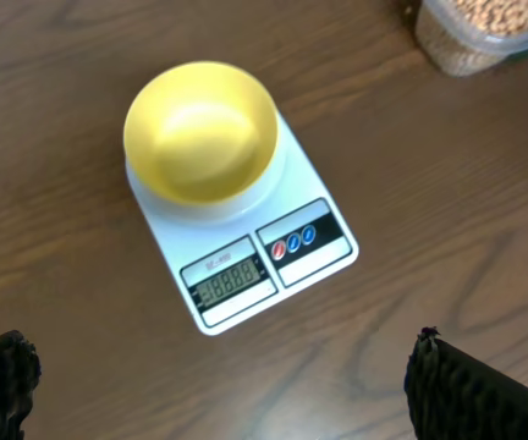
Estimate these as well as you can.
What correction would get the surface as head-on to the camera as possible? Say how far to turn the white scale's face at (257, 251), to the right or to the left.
Turn it 4° left.
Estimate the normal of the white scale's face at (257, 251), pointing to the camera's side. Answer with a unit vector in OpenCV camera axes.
(0.09, -0.16, -0.98)
